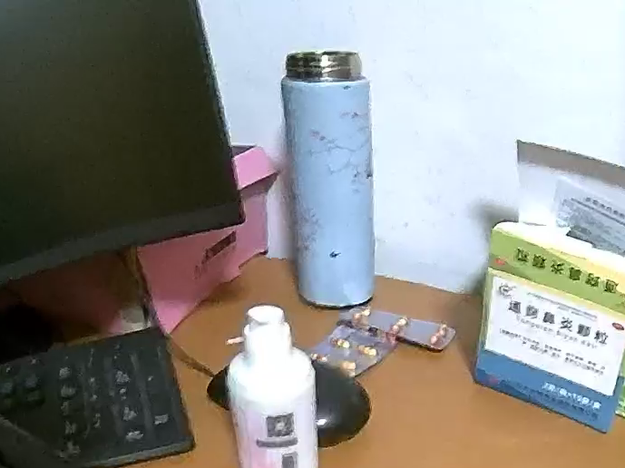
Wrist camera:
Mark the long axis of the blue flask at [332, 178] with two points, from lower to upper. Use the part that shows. [337, 307] and [322, 51]
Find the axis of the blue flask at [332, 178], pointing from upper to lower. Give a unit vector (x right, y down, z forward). (0.04, 0.93, 0.36)
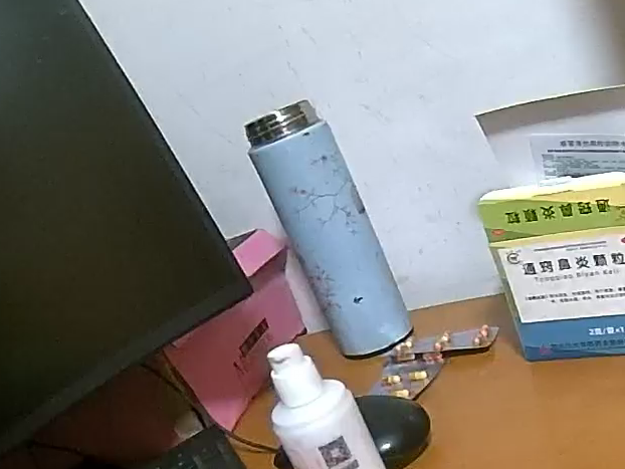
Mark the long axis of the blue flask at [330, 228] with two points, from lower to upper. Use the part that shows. [382, 350] and [277, 109]
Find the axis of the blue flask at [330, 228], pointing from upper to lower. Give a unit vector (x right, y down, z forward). (0.39, 0.90, 0.20)
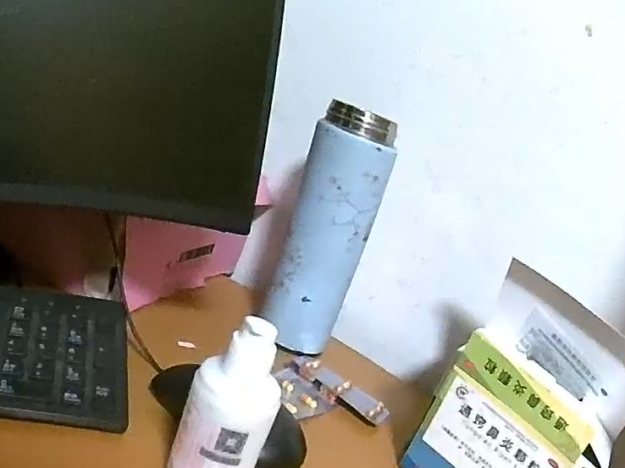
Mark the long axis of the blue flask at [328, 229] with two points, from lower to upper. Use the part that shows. [286, 349] and [363, 109]
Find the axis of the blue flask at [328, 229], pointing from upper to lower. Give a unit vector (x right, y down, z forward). (-0.32, 0.92, 0.24)
